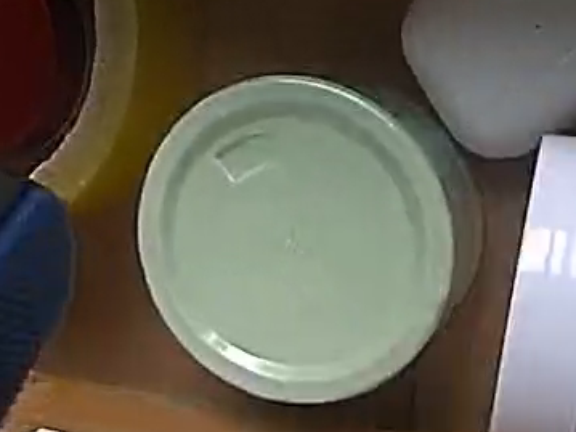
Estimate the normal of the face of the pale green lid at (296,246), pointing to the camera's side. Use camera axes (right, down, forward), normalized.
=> x=-0.34, y=0.10, z=-0.94
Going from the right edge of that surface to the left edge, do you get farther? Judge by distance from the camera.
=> Yes.
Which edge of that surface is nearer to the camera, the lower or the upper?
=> Upper.
